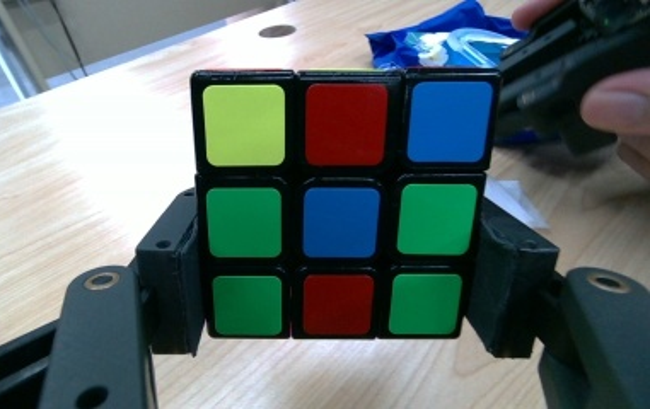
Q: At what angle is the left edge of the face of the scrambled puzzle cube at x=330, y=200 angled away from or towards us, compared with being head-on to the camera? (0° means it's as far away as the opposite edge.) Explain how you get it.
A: Normal (right, down, forward): x=0.08, y=0.25, z=-0.97
Result: 5° towards
